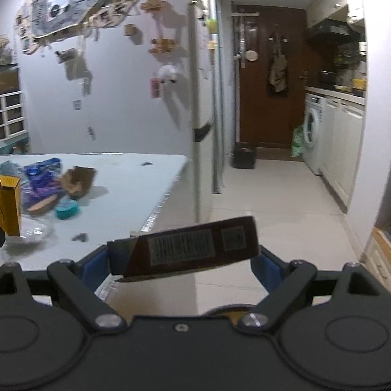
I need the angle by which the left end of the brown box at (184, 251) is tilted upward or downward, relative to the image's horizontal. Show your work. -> Ends: left (110, 263); right (258, 235)
Result: 11 deg downward
